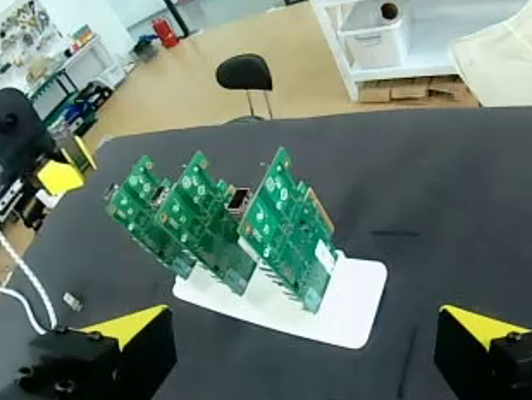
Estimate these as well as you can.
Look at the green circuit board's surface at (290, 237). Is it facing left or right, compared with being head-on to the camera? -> Right.
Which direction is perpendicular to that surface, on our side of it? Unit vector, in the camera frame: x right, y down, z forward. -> x=0.79, y=0.05, z=-0.61
